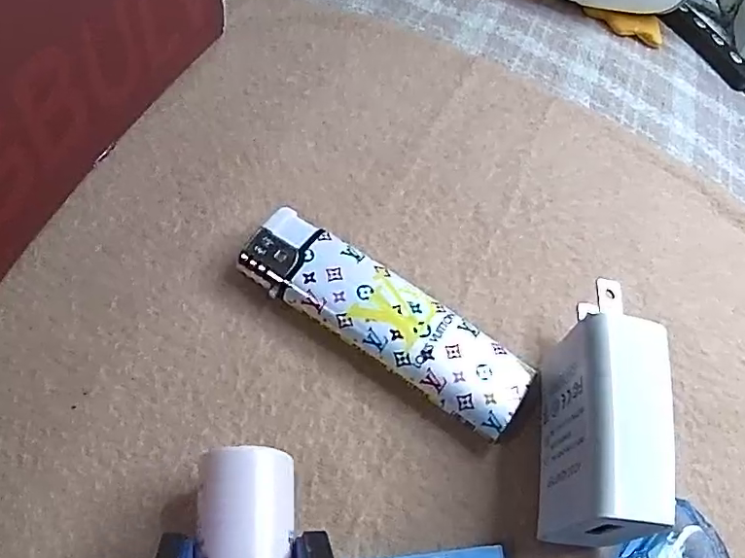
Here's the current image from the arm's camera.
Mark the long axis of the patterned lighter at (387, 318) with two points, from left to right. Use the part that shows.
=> (253, 232) and (517, 410)
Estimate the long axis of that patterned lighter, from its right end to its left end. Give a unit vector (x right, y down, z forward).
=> x=-0.82, y=-0.53, z=0.20
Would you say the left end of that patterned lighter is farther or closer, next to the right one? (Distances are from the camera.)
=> Farther
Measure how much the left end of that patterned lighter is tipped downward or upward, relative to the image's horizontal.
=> Up by 34°
